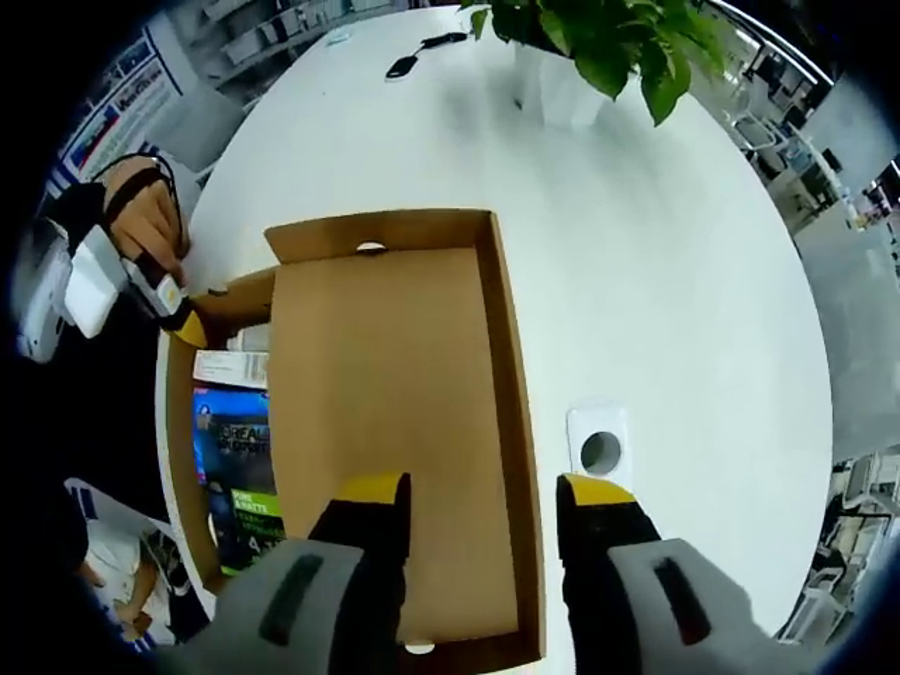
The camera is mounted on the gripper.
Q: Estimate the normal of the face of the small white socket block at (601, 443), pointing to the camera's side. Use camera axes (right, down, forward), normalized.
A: x=-0.06, y=-0.25, z=-0.97
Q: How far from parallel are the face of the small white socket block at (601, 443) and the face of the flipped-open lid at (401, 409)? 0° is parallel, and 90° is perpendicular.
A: 8°
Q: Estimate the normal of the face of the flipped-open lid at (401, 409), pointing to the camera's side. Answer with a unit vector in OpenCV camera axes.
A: x=0.08, y=-0.25, z=-0.96
